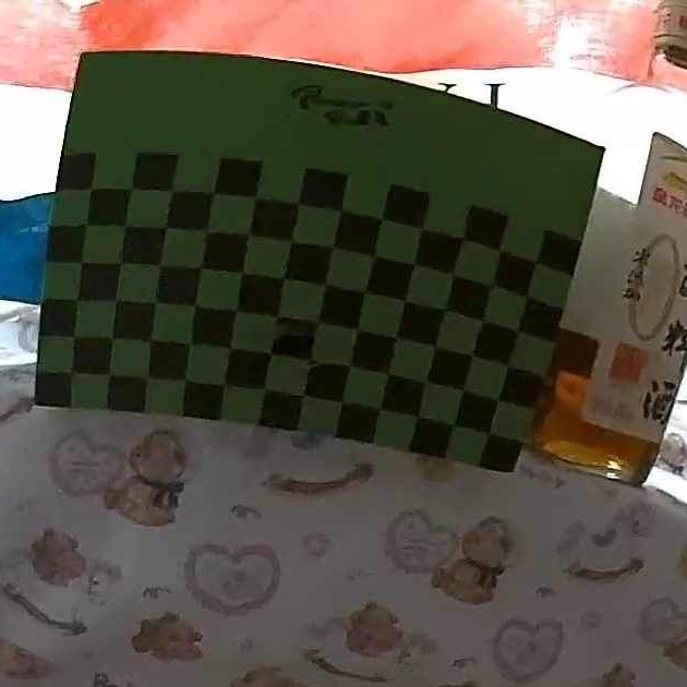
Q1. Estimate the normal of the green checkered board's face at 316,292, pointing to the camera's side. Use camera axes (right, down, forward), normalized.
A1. x=0.09, y=0.14, z=-0.99

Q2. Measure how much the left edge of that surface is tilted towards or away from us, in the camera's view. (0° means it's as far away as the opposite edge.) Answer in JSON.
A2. {"direction": "towards", "degrees": 3}

